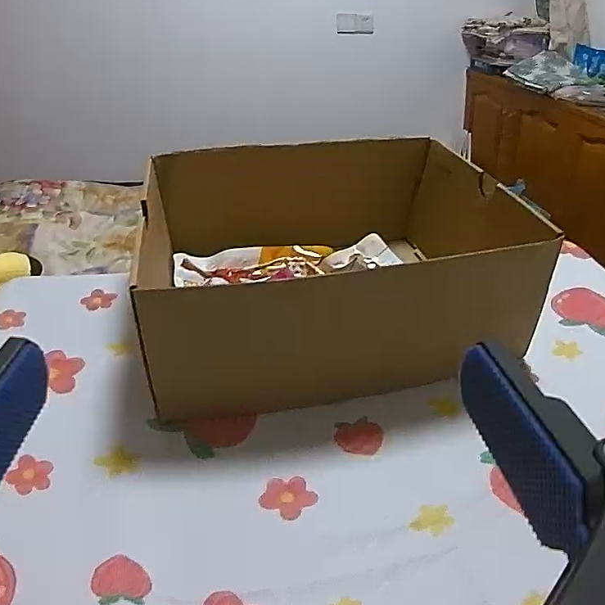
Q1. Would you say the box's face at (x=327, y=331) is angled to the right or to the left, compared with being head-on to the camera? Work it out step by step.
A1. Normal (right, down, forward): [0.22, 0.62, -0.76]
Result: To the right

